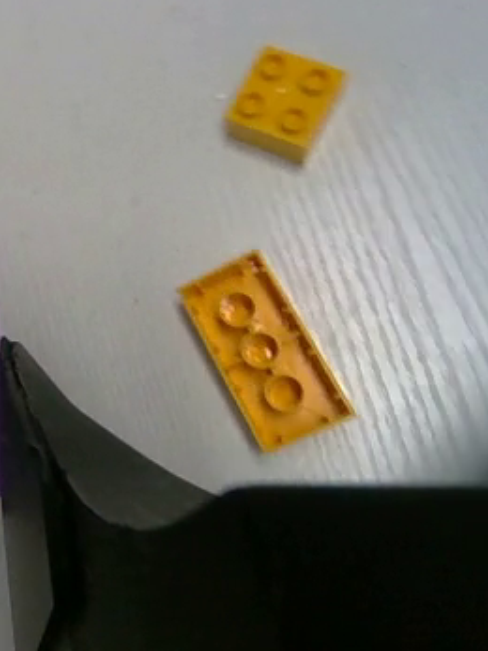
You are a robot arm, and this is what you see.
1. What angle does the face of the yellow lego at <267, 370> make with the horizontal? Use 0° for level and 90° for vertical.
2°.
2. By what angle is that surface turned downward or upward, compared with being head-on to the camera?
Upward by 4°.
